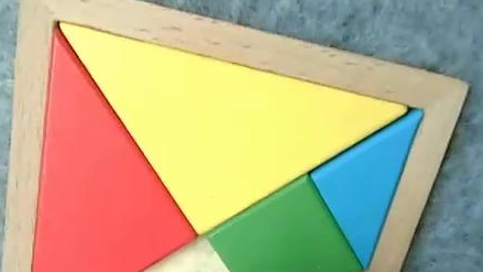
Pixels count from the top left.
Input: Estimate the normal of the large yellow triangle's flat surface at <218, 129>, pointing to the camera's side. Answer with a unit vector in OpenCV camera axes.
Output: [0.00, 0.17, -0.99]
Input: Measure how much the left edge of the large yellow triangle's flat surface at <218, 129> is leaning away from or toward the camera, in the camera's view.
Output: Away from the camera by 2 degrees.
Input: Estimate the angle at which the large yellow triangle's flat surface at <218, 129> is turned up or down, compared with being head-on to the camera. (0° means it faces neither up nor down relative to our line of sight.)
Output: Down by 9 degrees.
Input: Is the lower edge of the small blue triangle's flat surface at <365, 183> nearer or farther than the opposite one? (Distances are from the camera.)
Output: Farther.
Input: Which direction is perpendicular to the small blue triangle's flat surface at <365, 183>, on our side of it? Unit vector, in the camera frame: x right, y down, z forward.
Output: [0.01, 0.19, -0.98]
